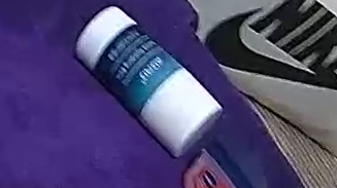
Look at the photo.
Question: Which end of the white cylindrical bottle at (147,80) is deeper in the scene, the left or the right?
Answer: Left

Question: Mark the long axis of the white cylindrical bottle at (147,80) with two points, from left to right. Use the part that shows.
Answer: (87,25) and (203,138)

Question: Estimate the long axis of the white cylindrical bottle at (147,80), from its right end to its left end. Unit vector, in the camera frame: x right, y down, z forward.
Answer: x=-0.72, y=-0.67, z=0.19

